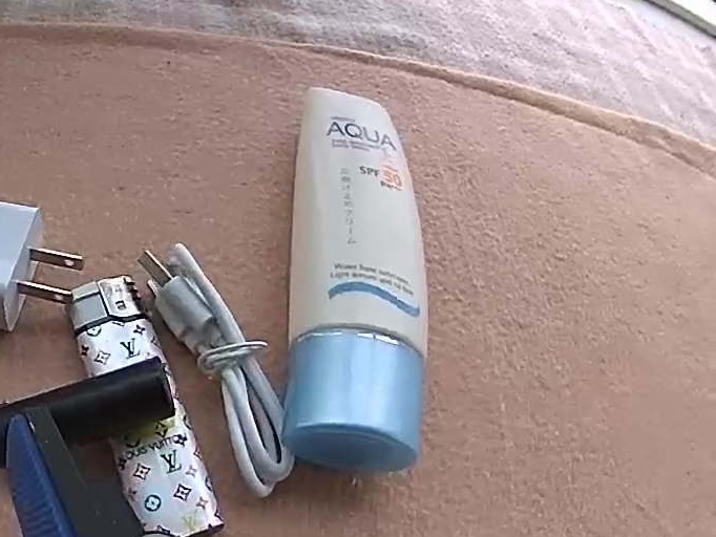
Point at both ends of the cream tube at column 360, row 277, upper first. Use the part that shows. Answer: column 347, row 85 and column 345, row 469
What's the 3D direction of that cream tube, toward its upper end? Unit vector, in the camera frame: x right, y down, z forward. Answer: (0.00, -0.78, 0.63)
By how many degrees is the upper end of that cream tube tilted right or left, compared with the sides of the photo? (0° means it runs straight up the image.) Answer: 0 degrees.
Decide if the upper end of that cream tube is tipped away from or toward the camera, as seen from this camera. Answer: Away.
